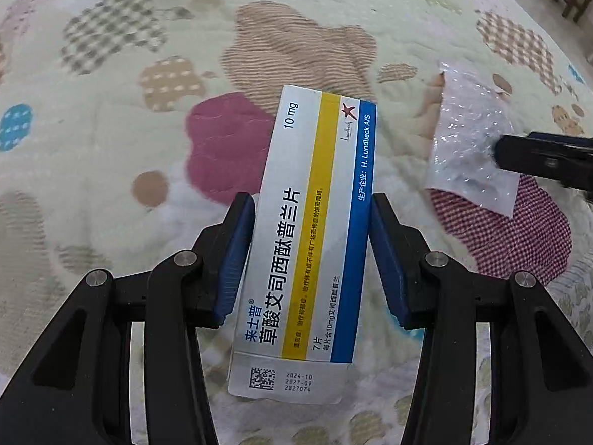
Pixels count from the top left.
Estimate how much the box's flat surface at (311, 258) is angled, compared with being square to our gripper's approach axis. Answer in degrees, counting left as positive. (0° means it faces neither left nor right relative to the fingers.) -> -11
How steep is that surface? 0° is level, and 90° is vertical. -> 7°
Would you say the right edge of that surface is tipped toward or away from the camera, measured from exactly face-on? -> Away
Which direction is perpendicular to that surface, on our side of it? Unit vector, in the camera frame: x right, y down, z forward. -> [0.12, -0.17, -0.98]
